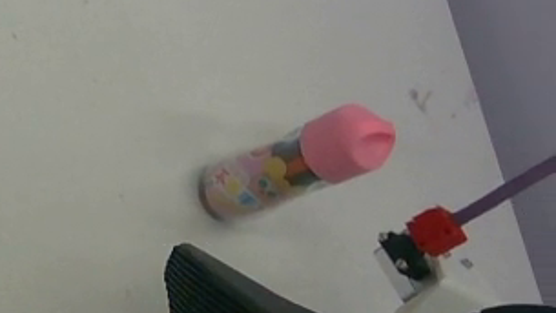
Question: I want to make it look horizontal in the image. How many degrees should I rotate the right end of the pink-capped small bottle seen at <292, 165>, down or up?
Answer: Turn it 21 degrees down.

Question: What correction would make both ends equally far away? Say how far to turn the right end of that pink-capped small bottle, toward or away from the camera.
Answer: Turn it 37 degrees away from the camera.

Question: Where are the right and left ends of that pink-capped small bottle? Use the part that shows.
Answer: <392, 126> and <200, 201>

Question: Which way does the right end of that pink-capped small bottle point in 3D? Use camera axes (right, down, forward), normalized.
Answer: [0.73, -0.32, -0.60]

